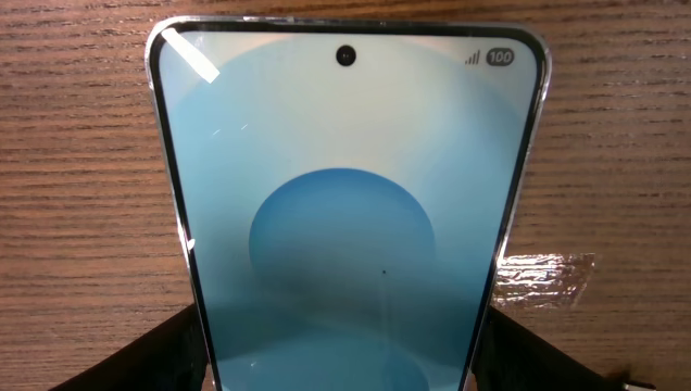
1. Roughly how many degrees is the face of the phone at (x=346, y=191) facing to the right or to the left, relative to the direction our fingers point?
1 degree right
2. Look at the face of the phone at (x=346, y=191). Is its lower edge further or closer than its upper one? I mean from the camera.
Further
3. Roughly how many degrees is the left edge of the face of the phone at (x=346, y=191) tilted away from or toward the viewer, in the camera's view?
1 degree toward
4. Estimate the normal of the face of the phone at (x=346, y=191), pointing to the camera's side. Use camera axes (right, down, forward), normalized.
[0.01, 0.40, -0.92]
